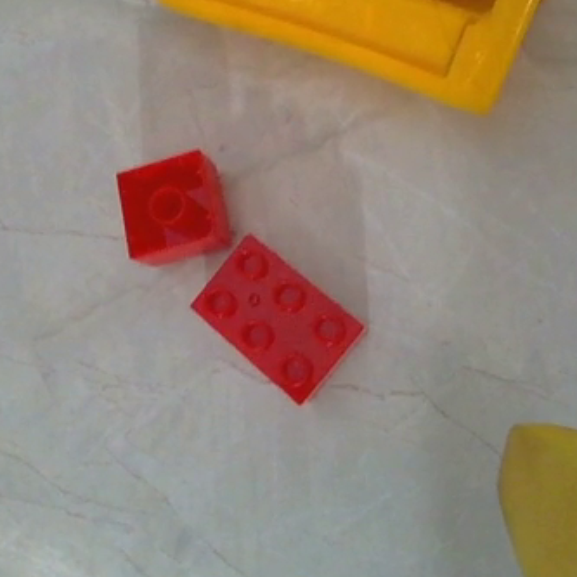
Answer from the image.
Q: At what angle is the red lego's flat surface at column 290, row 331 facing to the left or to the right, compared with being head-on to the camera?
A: To the left by 8°.
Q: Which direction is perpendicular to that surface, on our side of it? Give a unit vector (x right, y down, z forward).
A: x=-0.13, y=-0.11, z=-0.98
